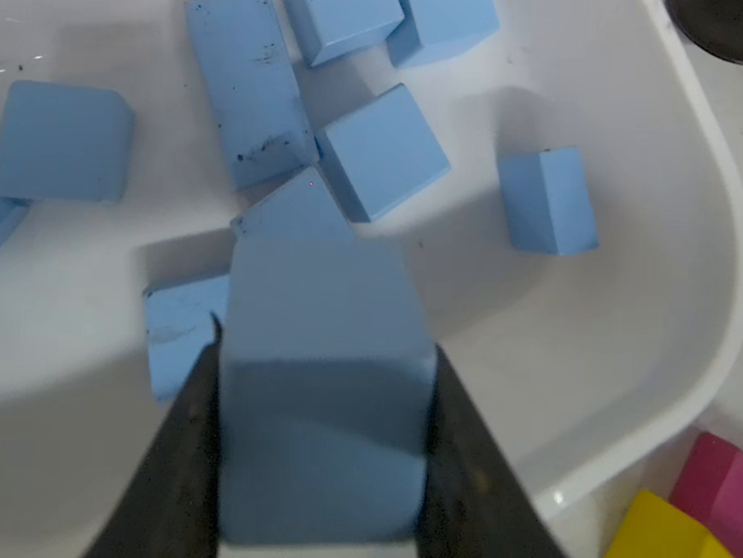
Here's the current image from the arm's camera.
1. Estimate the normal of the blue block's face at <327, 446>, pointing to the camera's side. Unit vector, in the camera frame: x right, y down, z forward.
(0.15, 0.47, -0.87)
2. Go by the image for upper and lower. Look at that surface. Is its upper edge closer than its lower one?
yep
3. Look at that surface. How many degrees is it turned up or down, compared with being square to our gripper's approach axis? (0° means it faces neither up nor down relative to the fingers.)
up by 19 degrees
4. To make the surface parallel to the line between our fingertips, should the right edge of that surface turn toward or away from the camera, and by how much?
turn it toward the camera by 4 degrees
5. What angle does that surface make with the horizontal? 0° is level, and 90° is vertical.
23 degrees
